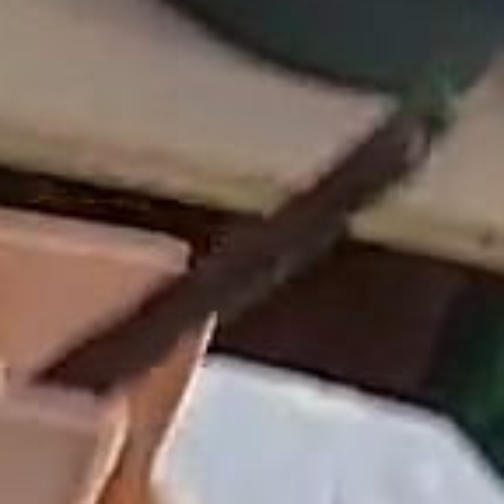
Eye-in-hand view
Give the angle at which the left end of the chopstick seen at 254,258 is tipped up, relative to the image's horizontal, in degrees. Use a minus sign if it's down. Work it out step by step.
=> Ends: left 46,407; right 458,109
Result: -36
